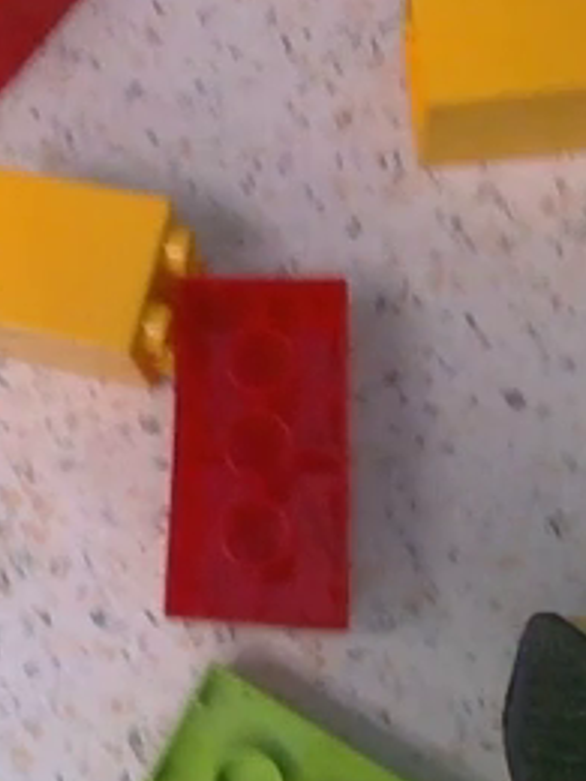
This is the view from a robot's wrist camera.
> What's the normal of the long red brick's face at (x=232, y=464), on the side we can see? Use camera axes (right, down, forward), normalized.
x=-0.03, y=-0.23, z=-0.97
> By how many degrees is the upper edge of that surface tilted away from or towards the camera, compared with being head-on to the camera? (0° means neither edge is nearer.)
Away by 10 degrees.
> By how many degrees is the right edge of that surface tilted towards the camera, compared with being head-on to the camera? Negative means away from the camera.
5
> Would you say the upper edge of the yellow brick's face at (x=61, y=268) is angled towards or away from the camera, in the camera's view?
Away.
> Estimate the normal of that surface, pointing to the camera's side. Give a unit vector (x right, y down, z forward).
x=-0.04, y=-0.23, z=-0.97
